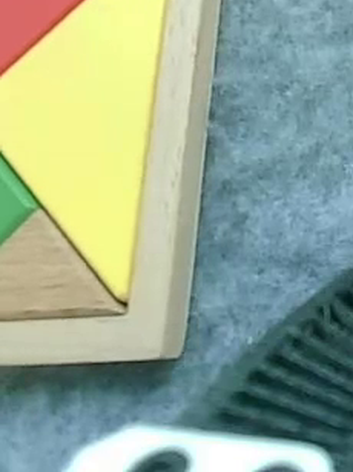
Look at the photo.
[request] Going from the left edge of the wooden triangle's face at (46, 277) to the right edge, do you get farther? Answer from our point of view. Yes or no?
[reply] No
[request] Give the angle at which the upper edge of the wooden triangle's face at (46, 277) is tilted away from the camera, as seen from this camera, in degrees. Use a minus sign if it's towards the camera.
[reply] 7
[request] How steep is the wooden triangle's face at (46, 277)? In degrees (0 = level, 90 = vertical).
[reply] 2 degrees
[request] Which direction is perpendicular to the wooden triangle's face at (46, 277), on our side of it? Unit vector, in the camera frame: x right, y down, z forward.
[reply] x=-0.52, y=-0.13, z=-0.84
